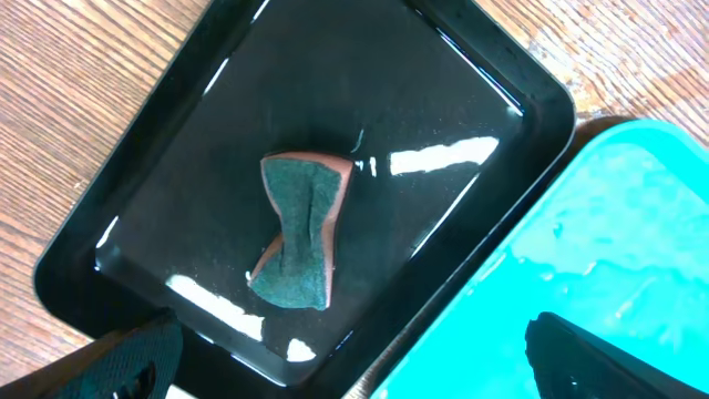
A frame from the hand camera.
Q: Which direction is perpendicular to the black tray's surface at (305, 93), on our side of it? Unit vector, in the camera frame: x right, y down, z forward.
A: (0.04, 0.21, -0.98)
